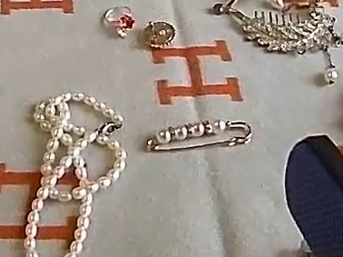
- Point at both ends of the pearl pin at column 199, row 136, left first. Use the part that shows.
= column 145, row 142 and column 251, row 129
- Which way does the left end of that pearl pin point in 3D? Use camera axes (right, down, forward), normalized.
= (-0.97, 0.10, -0.23)
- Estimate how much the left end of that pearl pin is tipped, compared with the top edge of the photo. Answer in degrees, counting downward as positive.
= 7
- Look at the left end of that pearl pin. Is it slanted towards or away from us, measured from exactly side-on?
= towards us
